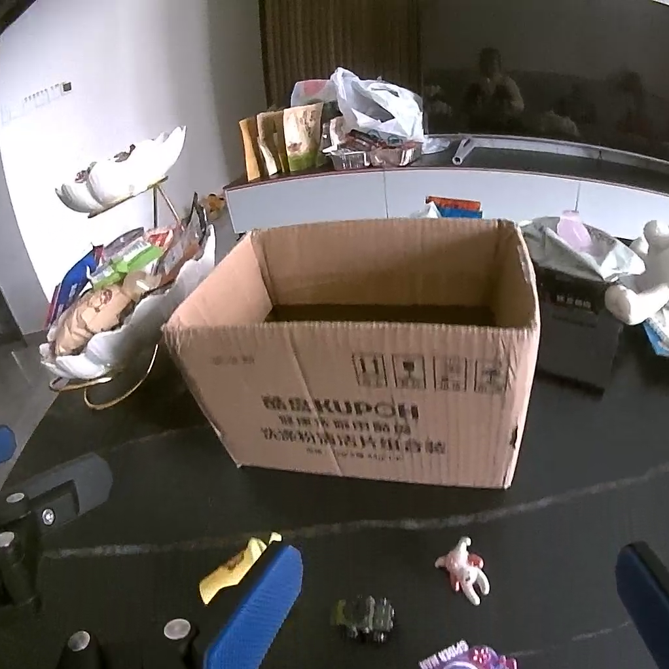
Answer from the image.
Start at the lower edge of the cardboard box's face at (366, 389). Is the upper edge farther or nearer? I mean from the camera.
nearer
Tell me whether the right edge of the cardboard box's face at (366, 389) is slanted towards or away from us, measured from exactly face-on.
towards
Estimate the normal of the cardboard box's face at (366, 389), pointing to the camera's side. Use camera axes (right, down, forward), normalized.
x=-0.29, y=0.62, z=-0.73
